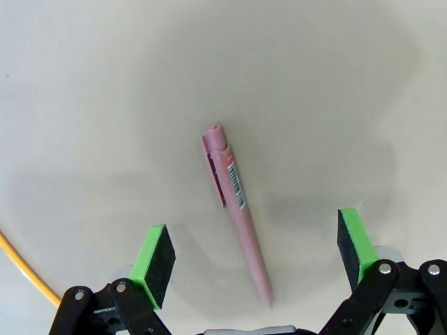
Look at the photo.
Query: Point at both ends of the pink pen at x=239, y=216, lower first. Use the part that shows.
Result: x=272, y=306 and x=209, y=126
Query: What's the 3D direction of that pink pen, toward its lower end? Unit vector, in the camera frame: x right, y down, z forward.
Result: (0.28, 0.82, 0.49)
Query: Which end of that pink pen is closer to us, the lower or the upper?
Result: Upper.
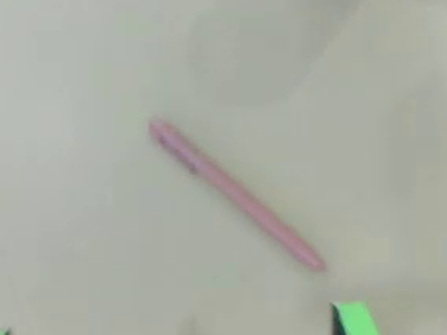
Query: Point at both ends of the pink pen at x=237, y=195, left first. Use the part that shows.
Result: x=150, y=121 and x=324, y=269
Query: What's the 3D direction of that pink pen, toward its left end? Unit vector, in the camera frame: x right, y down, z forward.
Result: (-0.71, -0.59, 0.39)
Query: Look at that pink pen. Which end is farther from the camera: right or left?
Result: Left.
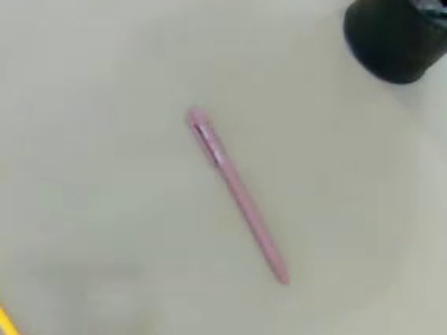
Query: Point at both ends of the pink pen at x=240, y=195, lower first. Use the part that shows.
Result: x=287, y=283 and x=190, y=108
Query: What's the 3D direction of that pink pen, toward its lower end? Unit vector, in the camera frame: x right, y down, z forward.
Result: (0.48, 0.86, -0.13)
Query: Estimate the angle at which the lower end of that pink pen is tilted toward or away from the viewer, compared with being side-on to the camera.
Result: Toward by 4°.
